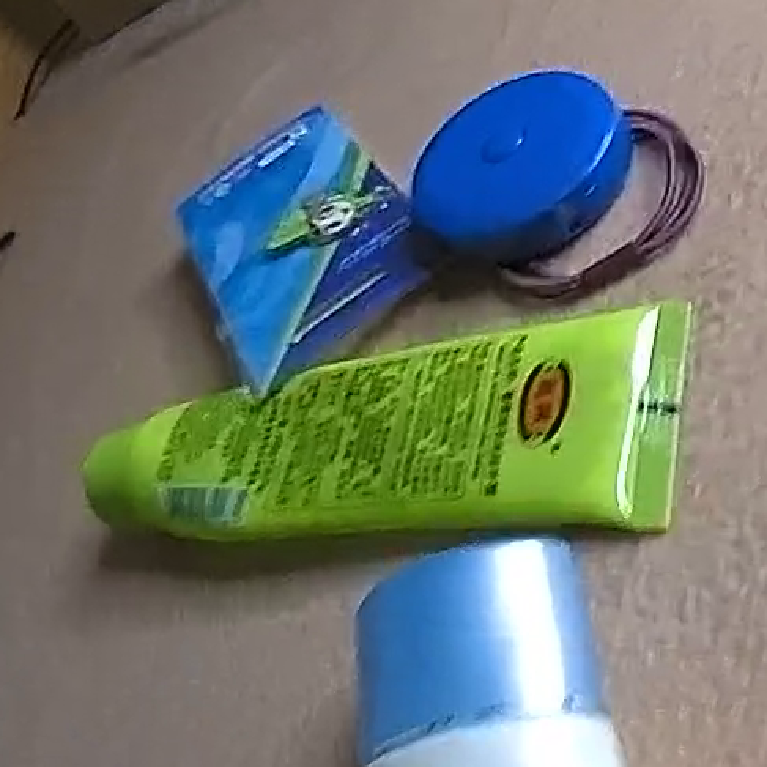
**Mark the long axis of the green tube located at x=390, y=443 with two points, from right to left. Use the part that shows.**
x=699, y=413 and x=85, y=494

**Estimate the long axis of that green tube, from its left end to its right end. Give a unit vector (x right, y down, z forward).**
[0.81, -0.13, -0.57]

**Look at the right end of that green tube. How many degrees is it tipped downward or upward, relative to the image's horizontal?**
up by 8°

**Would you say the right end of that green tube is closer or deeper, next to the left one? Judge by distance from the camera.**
closer

